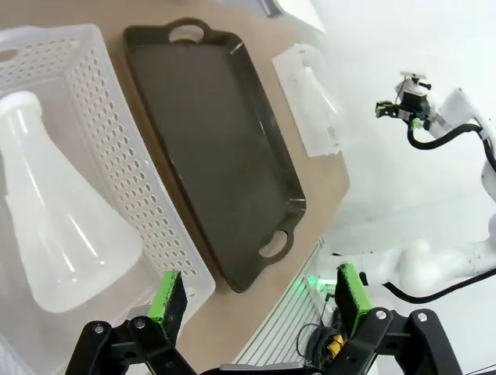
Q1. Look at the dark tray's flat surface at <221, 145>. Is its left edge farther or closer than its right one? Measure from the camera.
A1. closer

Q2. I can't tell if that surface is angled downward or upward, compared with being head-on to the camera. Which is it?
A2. up

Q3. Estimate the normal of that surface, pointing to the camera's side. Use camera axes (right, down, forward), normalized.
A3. [0.78, -0.21, -0.59]

